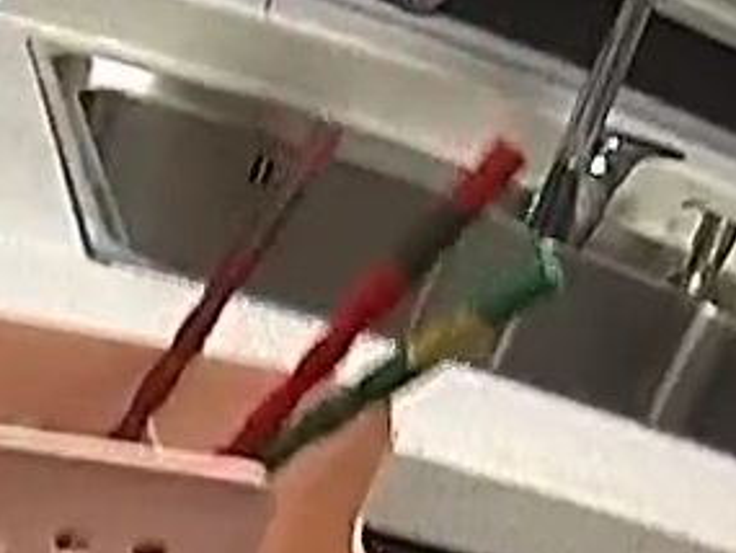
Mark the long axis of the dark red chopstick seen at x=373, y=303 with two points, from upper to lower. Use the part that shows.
x=519, y=149 and x=227, y=459
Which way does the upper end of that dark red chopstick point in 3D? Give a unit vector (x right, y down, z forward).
[0.67, -0.73, -0.16]
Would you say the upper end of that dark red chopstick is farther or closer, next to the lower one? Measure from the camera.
Closer.
